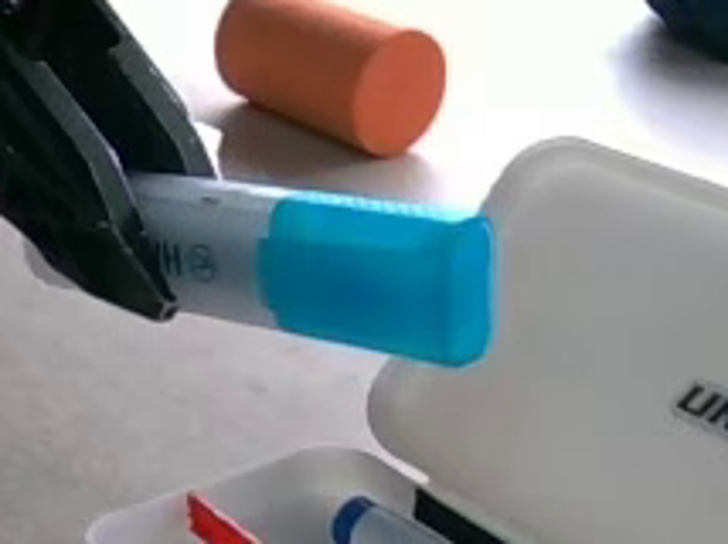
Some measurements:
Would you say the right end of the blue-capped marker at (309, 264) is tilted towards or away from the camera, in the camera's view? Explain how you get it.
Ends: right (499, 309); left (121, 221)
Axis, left to right (right, down, forward): (0.87, 0.21, -0.45)
Result: towards

